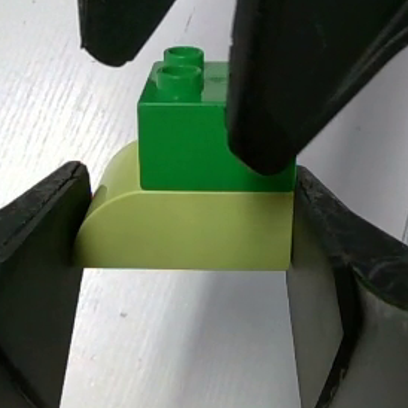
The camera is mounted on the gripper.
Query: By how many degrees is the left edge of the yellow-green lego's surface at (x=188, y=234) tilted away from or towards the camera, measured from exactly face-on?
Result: Away by 4°.
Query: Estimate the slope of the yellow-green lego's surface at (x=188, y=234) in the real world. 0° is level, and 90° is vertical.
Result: 37°.
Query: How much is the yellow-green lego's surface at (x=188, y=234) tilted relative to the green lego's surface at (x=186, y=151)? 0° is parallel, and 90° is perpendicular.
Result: 2°.
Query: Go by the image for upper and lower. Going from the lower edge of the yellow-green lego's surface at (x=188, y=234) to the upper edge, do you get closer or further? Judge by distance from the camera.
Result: Closer.
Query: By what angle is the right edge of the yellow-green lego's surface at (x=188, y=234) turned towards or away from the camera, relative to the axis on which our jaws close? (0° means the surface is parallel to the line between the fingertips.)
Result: Towards by 1°.
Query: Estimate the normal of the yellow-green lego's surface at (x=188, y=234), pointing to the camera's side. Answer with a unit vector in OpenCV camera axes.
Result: x=-0.03, y=0.50, z=-0.86
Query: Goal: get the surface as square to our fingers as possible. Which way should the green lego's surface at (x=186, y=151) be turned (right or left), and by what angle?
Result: 0°.
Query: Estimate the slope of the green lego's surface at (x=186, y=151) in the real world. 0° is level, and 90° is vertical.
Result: 35°.
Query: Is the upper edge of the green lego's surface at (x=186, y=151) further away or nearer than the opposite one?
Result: Nearer.
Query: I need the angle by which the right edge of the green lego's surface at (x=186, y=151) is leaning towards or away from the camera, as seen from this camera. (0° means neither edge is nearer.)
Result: Towards by 3°.
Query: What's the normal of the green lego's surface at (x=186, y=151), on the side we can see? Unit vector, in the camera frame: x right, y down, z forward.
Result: x=-0.02, y=0.47, z=-0.88
